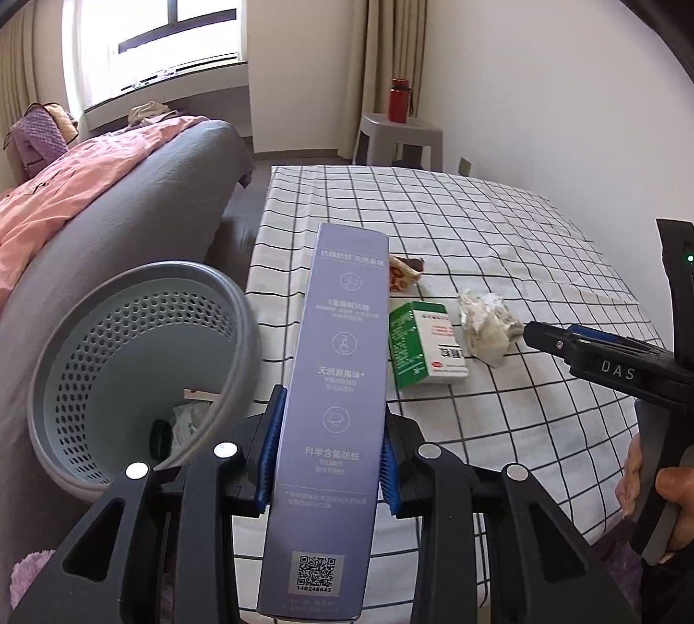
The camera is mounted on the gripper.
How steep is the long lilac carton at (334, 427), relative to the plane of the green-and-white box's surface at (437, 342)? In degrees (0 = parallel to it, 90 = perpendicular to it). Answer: 11 degrees.
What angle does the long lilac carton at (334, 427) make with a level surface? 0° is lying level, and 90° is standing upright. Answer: 11 degrees.
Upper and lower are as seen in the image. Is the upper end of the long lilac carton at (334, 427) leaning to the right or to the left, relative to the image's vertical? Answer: Right.
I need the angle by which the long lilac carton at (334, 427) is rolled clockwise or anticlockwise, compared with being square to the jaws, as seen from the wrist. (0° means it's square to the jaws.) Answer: 12 degrees clockwise.
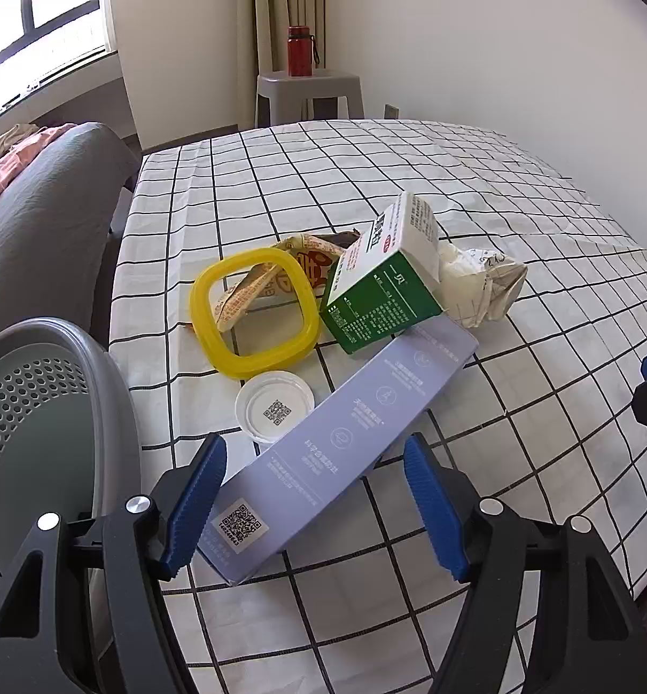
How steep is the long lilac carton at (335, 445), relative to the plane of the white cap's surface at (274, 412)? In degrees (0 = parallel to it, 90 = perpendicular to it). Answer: 2 degrees.
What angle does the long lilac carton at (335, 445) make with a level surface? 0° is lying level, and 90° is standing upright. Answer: 1 degree.
